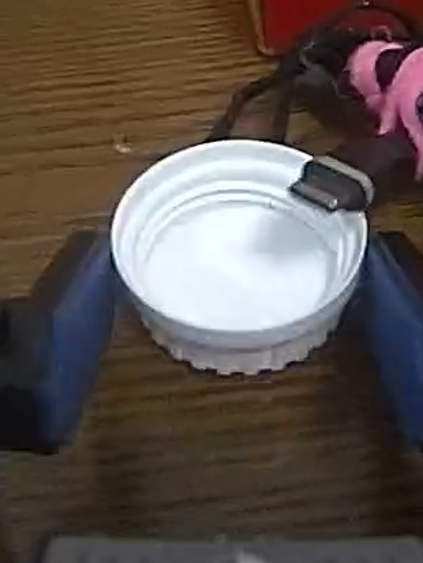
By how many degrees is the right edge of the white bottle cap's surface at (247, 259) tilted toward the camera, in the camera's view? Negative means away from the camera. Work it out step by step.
Normal (right, down, forward): x=-0.07, y=-0.52, z=-0.85
Result: 3
